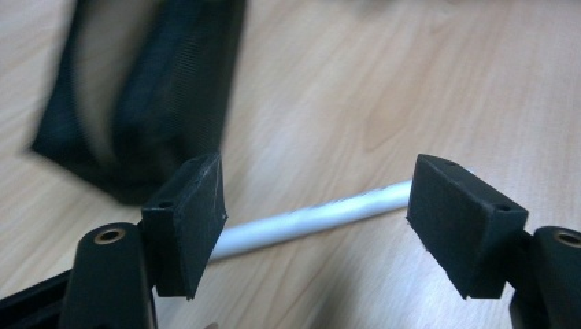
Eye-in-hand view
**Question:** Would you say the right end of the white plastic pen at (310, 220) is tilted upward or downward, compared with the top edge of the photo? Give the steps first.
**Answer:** Ends: right (415, 190); left (207, 248)
Result: up

